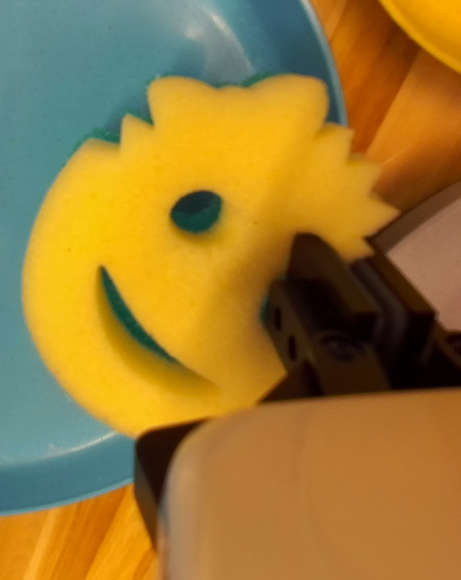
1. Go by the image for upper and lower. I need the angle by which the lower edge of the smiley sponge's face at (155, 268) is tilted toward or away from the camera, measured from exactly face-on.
19° away from the camera
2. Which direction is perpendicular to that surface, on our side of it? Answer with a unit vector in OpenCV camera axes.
x=0.20, y=0.37, z=-0.91
